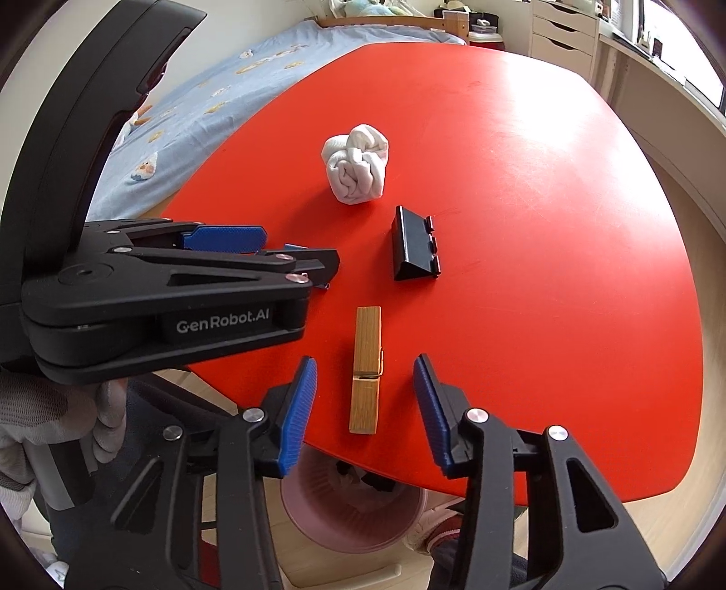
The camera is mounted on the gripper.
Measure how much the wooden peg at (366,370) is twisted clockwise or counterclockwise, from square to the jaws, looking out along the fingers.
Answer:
4 degrees clockwise
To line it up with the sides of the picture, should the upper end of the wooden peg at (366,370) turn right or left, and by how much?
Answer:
turn it 3 degrees left
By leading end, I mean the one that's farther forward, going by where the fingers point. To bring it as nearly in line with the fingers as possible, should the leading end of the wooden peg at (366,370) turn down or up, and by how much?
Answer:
turn it 52 degrees down
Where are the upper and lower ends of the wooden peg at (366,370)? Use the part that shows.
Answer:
(369,306) and (363,433)
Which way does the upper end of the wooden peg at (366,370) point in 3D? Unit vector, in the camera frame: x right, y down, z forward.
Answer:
[0.05, -0.92, 0.39]
